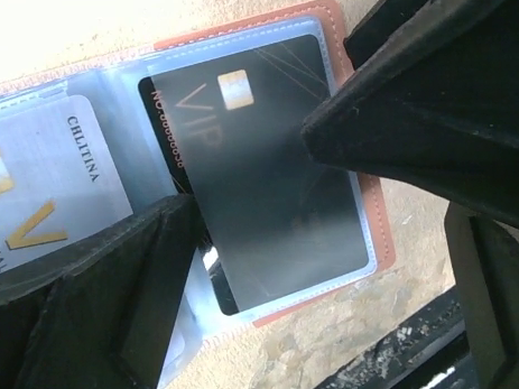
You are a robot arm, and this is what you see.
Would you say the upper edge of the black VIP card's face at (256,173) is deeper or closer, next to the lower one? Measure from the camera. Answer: closer
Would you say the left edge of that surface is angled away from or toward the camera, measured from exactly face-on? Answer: toward the camera
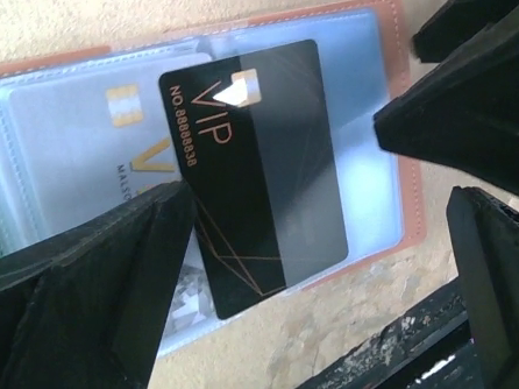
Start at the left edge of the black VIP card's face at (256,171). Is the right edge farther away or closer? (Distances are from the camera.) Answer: farther away
